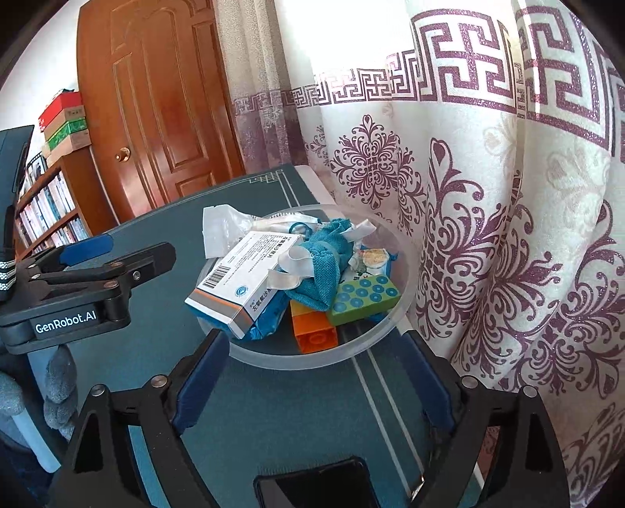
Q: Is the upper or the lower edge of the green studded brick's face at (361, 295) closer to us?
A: lower
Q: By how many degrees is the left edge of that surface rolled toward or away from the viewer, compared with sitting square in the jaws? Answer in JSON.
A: {"direction": "none", "degrees": 0}
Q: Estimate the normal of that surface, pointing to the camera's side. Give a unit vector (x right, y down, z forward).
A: x=0.00, y=-0.82, z=-0.57
